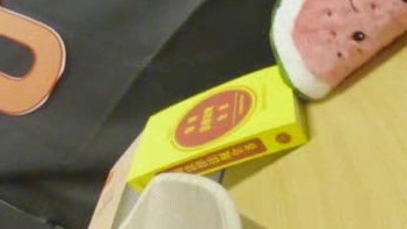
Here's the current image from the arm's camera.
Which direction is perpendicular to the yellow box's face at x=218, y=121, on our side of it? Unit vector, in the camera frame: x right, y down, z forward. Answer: (-0.55, -0.69, -0.48)
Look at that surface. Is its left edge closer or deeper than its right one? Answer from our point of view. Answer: deeper
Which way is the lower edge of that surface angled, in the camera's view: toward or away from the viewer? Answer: toward
